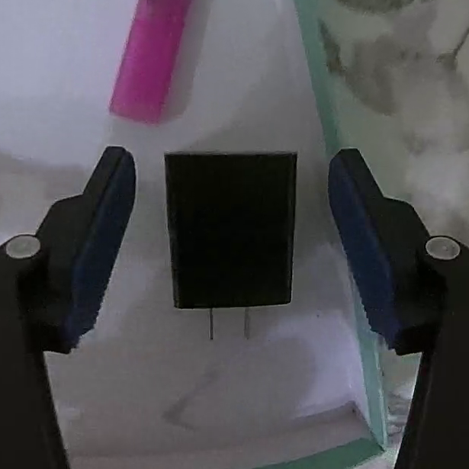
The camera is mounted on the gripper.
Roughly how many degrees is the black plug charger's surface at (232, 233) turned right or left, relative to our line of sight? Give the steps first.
Normal (right, down, forward): (0.13, 0.16, -0.98)
Result: right by 7°
